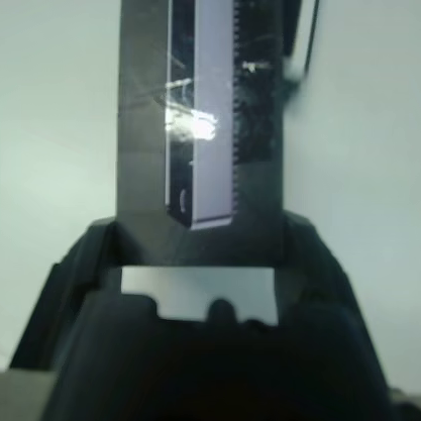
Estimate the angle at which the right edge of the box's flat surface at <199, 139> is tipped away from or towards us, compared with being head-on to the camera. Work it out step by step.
Normal (right, down, forward): x=-0.05, y=-0.13, z=-0.99
Result: towards by 5 degrees

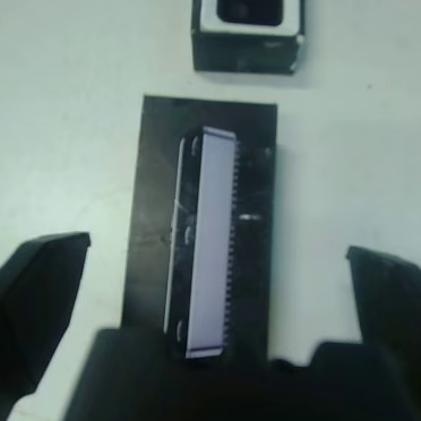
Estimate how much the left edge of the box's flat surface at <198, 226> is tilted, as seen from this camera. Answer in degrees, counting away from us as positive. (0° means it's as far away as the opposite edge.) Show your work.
Normal (right, down, forward): x=0.00, y=-0.31, z=-0.95
Result: 2

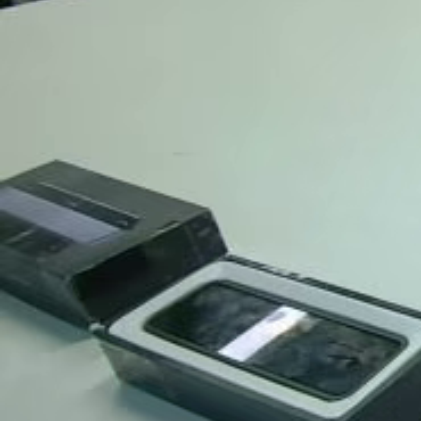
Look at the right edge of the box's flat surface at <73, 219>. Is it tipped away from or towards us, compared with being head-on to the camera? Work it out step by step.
Normal (right, down, forward): x=-0.31, y=-0.86, z=-0.41
Result: towards

